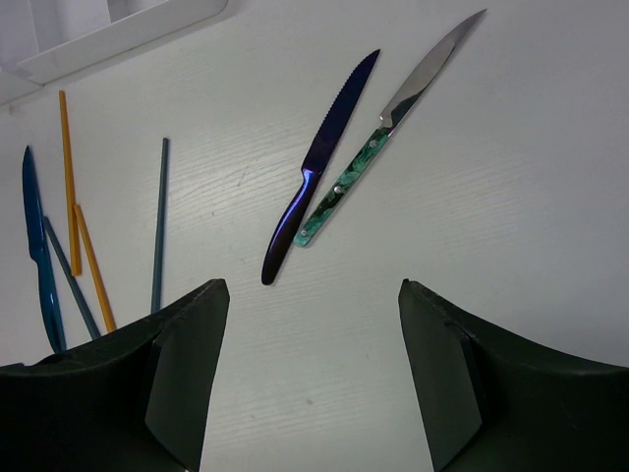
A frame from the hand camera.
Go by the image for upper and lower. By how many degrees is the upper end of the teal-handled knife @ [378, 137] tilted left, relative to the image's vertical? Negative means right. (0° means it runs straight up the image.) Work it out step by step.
Ends: upper [476, 3]; lower [298, 246]
Result: -36
